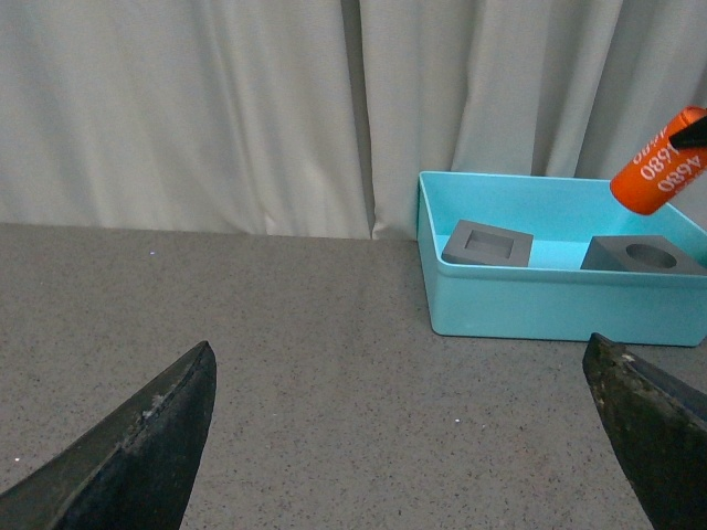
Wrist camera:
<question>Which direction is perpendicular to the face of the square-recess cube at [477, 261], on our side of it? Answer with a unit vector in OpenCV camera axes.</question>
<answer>[0.05, -0.83, -0.56]</answer>
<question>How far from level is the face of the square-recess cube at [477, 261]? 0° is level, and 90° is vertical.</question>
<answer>2°</answer>
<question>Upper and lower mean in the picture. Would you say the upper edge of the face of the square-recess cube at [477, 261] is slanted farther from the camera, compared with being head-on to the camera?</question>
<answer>Yes</answer>
